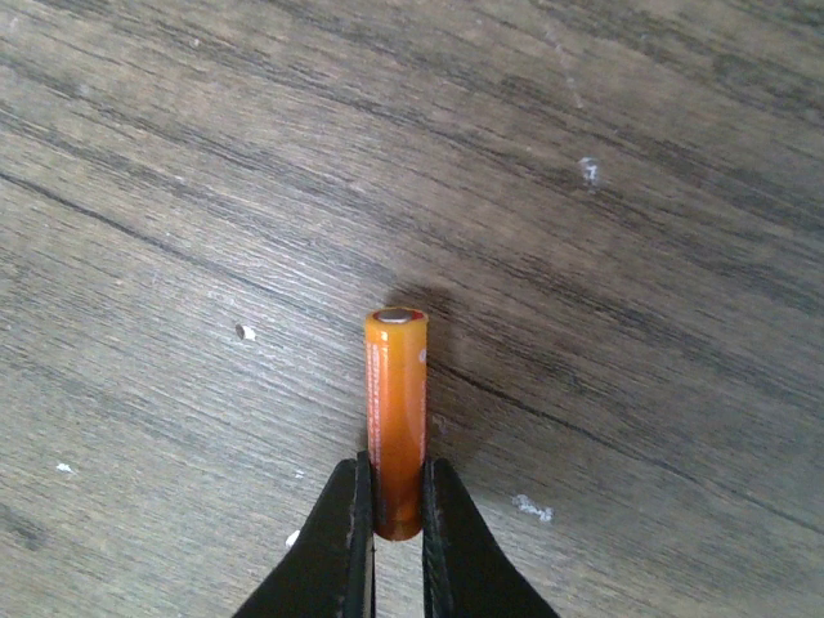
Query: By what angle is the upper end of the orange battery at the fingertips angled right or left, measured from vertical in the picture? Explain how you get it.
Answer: Ends: upper <396, 308>; lower <397, 540>
Result: 0°
